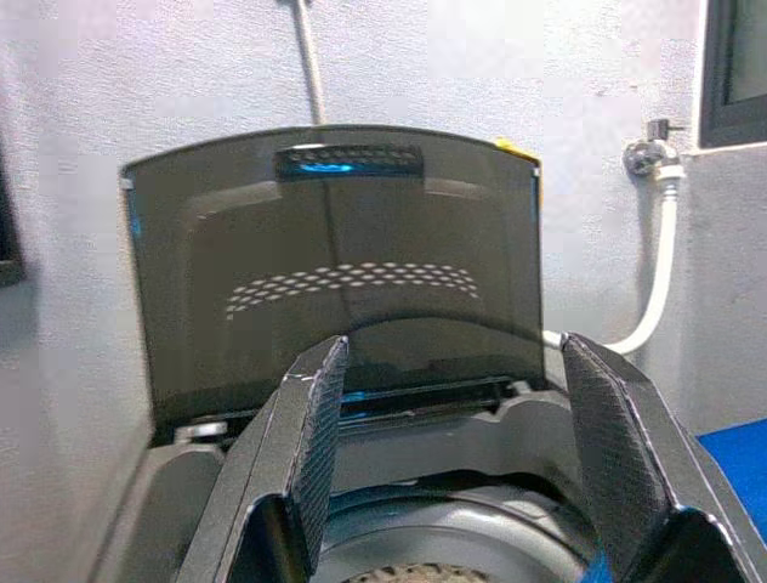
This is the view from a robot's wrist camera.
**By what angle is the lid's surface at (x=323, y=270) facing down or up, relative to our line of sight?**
6 degrees down.

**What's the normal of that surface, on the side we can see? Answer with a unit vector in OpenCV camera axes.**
(0.23, 0.14, -0.96)

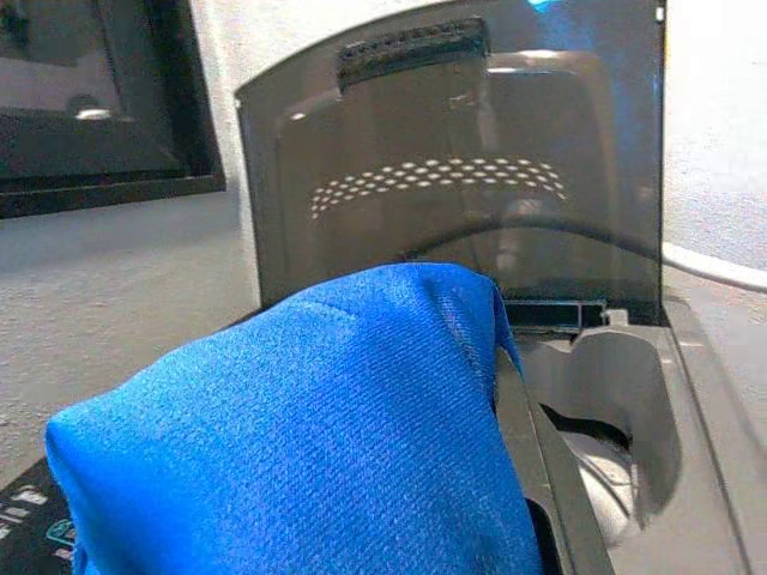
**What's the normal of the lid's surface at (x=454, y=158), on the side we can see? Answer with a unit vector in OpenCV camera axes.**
(-0.39, 0.27, -0.88)

